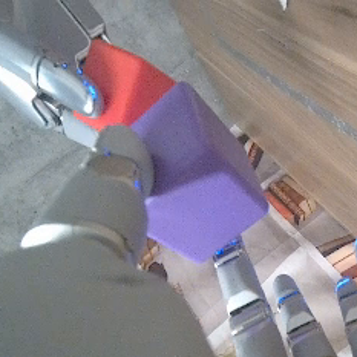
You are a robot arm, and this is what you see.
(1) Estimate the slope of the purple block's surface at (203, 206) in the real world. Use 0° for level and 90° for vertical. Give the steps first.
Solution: Normal (right, down, forward): (0.07, 0.63, -0.77)
Up: (-0.79, 0.62, 0.02)
Result: 72 deg
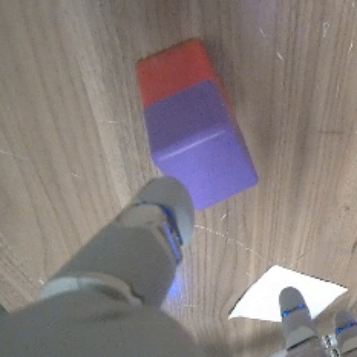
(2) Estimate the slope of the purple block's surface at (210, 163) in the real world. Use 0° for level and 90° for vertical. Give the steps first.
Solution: Normal (right, down, forward): (0.10, 0.60, -0.80)
Up: (0.10, 0.64, -0.76)
Result: 4 deg
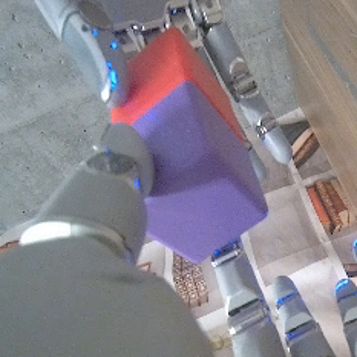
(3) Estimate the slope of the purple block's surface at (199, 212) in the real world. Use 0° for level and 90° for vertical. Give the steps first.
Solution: Normal (right, down, forward): (-0.01, 0.55, -0.83)
Up: (-0.90, 0.38, 0.20)
Result: 87 deg
